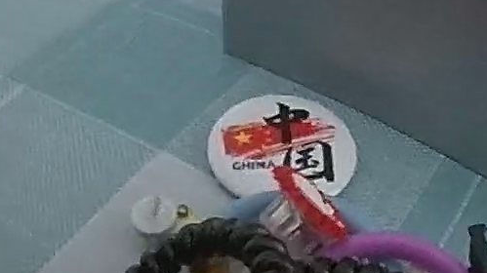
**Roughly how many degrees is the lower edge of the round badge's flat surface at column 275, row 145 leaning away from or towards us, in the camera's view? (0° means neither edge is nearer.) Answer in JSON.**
{"direction": "towards", "degrees": 39}

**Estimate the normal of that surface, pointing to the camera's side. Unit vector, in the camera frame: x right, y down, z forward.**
[-0.01, -0.65, -0.76]

